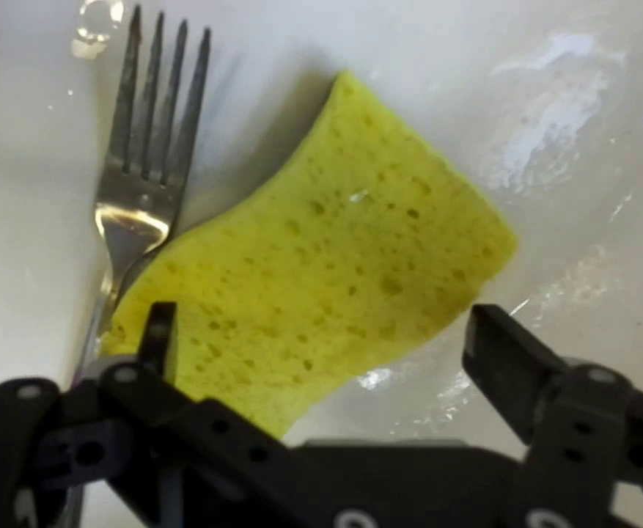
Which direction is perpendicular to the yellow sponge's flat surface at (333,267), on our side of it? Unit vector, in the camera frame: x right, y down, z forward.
[0.05, 0.29, -0.96]

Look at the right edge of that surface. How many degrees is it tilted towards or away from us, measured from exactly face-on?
away by 4°

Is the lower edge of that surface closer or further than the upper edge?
further

